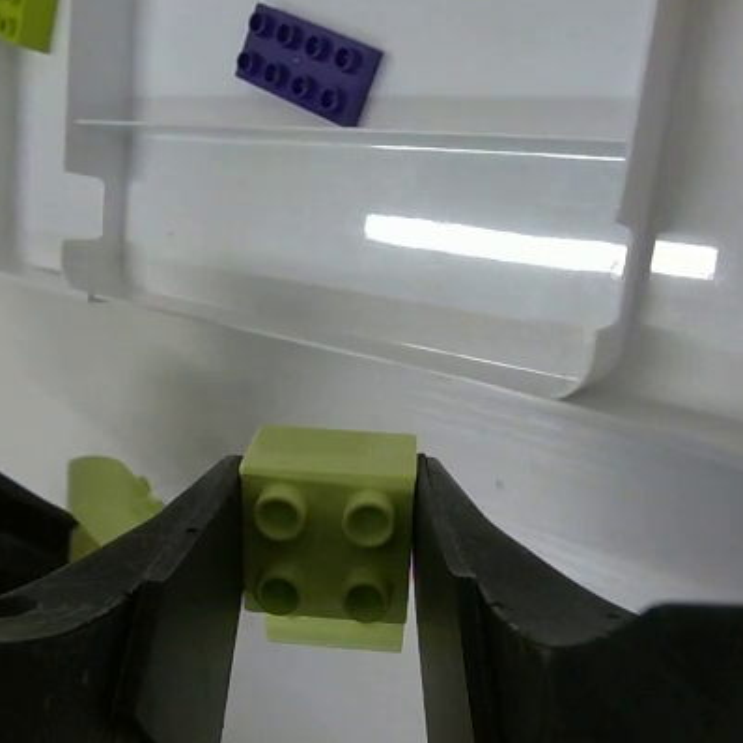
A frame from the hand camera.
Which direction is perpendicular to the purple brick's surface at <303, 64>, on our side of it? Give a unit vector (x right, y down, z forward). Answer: (-0.52, 0.11, -0.85)
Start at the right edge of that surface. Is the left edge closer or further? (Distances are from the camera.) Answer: Further
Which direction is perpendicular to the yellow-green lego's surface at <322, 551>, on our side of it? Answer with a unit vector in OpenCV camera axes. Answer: (-0.08, 0.22, -0.97)
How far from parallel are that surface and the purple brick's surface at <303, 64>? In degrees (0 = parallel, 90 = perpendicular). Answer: 27°
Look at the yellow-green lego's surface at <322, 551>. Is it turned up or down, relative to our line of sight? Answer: Down
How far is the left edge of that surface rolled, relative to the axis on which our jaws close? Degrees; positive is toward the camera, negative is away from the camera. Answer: -5
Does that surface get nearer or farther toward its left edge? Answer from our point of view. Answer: Farther
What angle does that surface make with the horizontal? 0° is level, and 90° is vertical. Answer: 28°
